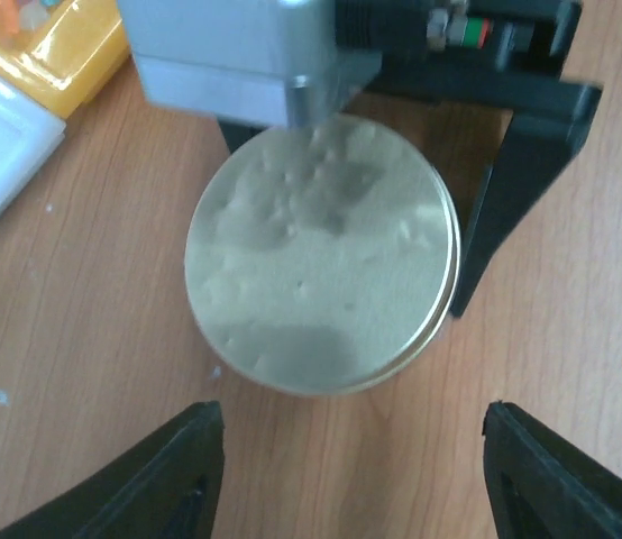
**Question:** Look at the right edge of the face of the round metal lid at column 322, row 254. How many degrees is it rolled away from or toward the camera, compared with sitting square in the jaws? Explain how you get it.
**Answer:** Normal (right, down, forward): x=-0.34, y=-0.21, z=-0.92
Line between the fingertips: x=1.00, y=0.00, z=-0.10
Result: toward by 14°

